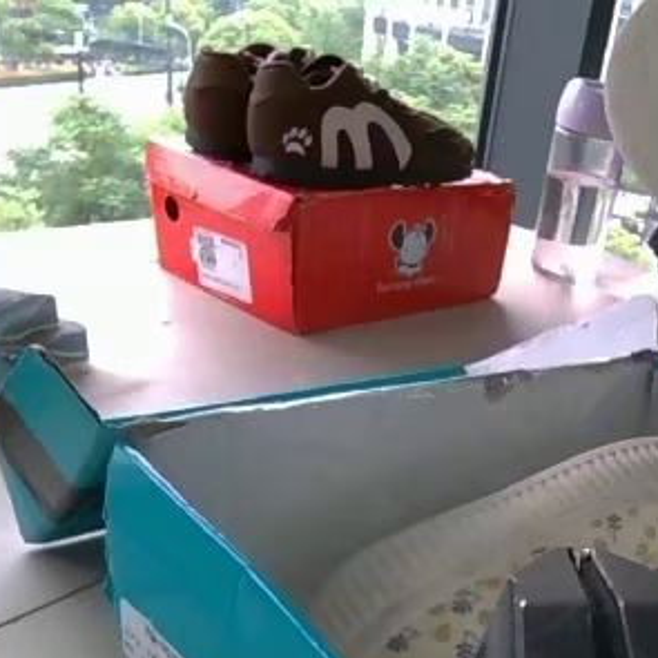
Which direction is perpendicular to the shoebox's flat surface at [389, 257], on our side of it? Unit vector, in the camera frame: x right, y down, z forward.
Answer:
[0.65, 0.25, -0.72]
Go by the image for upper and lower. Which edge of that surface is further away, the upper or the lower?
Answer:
lower
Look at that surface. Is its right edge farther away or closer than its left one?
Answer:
farther away
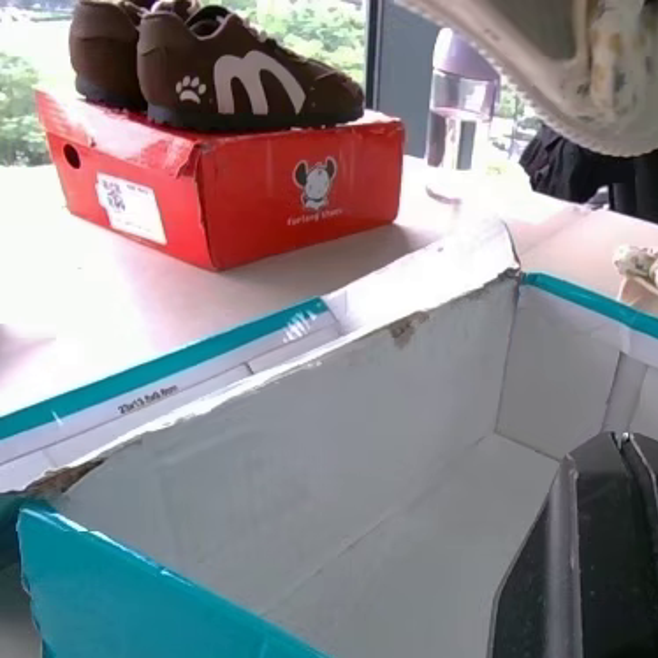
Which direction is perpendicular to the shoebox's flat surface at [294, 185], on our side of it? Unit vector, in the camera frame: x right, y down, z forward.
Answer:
[0.72, 0.26, -0.65]
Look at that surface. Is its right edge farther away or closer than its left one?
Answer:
farther away
